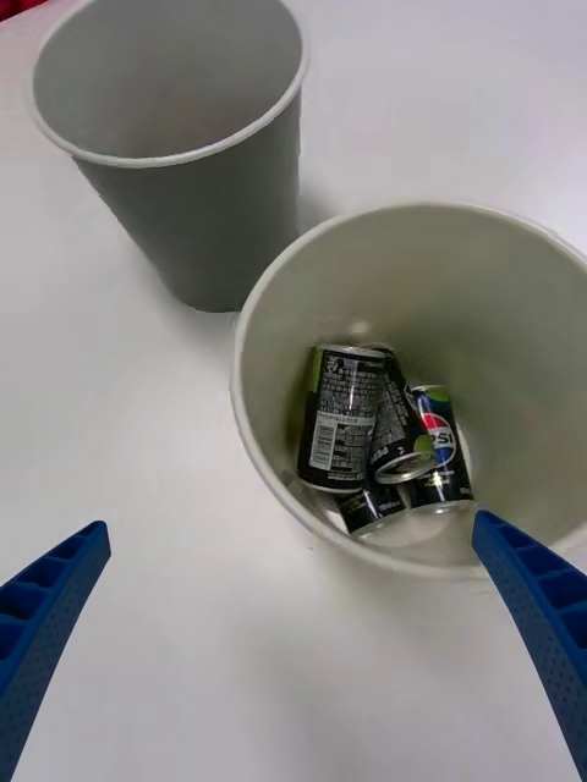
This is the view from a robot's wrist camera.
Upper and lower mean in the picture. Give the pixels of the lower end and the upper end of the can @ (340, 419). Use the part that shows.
(330, 492) and (349, 346)
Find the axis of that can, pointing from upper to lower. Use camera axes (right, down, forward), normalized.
[-0.12, 0.99, 0.12]
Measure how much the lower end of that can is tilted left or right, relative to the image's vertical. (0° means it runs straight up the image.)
left by 8 deg
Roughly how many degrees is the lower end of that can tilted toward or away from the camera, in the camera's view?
away from the camera by 9 deg
